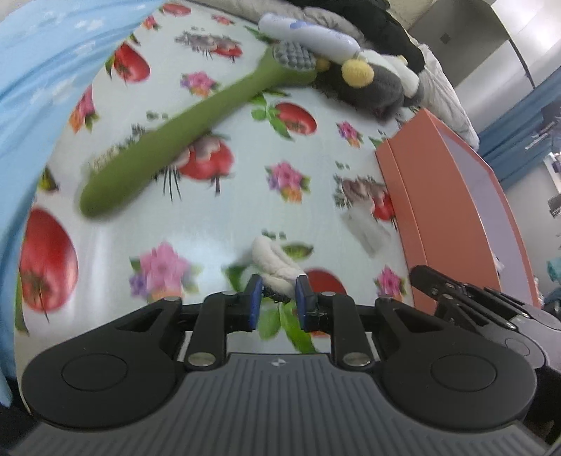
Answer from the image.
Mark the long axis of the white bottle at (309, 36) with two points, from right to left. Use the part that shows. (357, 56) and (259, 21)
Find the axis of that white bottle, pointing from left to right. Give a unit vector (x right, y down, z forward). (0.77, 0.60, -0.24)
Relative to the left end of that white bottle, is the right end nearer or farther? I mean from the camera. nearer
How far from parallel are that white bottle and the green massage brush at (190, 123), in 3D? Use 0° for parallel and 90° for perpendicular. 75 degrees
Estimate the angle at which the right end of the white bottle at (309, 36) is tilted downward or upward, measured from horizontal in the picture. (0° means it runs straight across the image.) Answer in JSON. {"direction": "down", "degrees": 20}
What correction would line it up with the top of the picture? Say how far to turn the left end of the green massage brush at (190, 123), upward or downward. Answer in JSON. {"turn": "up", "degrees": 36}
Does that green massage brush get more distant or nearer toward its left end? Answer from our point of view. nearer
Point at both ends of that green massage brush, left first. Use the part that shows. (85, 216) and (310, 51)
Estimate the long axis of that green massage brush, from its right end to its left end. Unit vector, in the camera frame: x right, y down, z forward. (-0.40, 0.70, -0.59)
